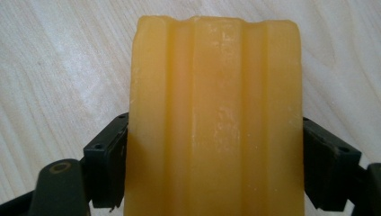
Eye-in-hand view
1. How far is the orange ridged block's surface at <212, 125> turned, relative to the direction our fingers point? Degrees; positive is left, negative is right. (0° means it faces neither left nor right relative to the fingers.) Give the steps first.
Normal (right, down, forward): x=0.02, y=-0.08, z=-1.00
Fingers: x=-0.01, y=-0.31, z=0.95
Result: 0
